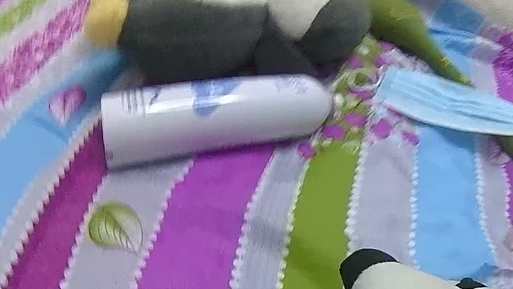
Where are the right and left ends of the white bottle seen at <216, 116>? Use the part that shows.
<332, 104> and <103, 135>
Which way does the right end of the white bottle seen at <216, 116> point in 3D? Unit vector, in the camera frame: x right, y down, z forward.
x=0.92, y=-0.13, z=0.38
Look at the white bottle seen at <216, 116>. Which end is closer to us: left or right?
the left end
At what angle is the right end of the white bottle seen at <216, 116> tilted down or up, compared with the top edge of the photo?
up by 8 deg
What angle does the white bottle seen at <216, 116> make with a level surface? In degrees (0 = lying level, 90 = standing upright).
3 deg
